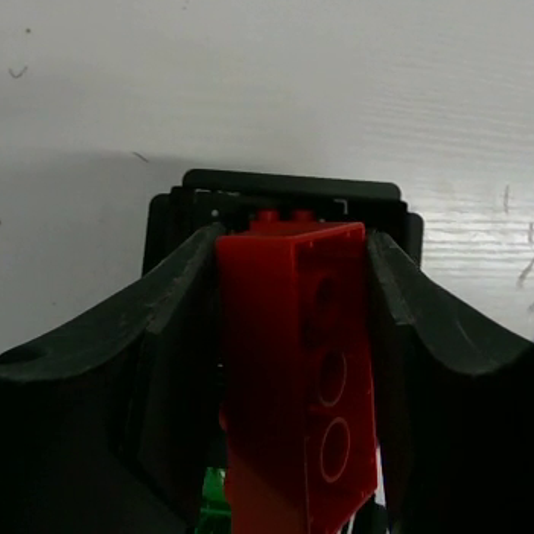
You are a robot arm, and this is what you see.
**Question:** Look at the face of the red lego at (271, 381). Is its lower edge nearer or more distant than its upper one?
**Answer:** More distant

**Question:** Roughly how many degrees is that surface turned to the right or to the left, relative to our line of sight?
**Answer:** 34 degrees left

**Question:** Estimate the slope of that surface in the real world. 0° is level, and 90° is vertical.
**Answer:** 36 degrees

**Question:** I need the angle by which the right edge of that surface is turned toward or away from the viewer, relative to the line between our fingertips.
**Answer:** 28 degrees toward

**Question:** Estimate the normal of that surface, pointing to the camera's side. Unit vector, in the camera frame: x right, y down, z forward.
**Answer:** [-0.54, 0.14, -0.83]

